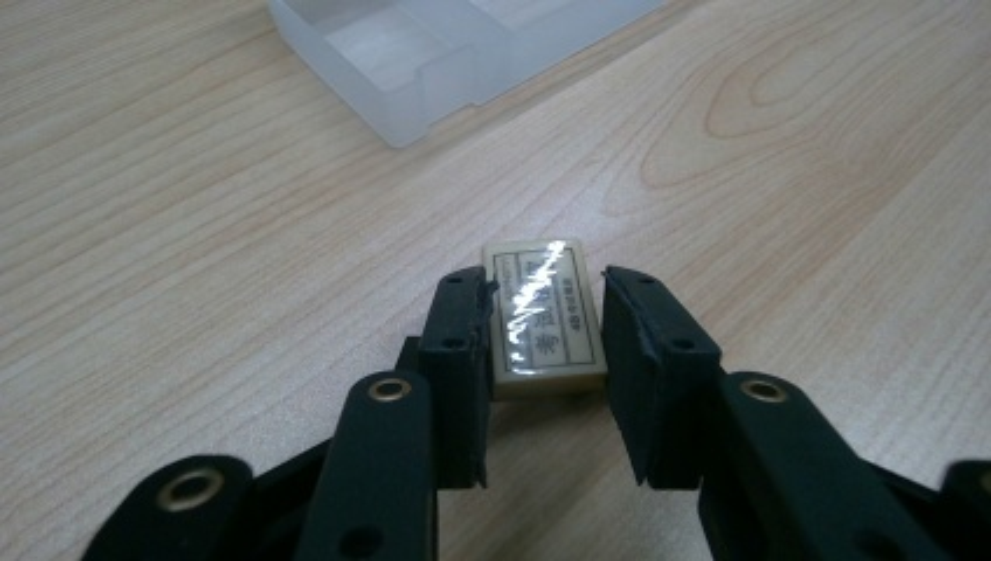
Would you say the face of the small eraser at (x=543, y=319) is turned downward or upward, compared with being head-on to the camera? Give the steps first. Normal (right, down, forward): x=0.00, y=-0.51, z=-0.86
Result: upward
